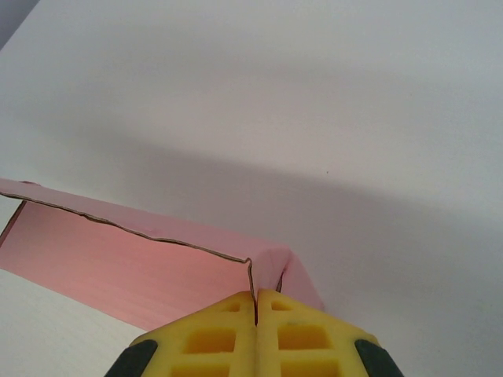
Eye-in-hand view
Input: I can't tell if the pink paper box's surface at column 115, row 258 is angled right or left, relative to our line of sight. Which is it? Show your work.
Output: Normal (right, down, forward): x=-0.36, y=-0.17, z=-0.91
Result: Left.
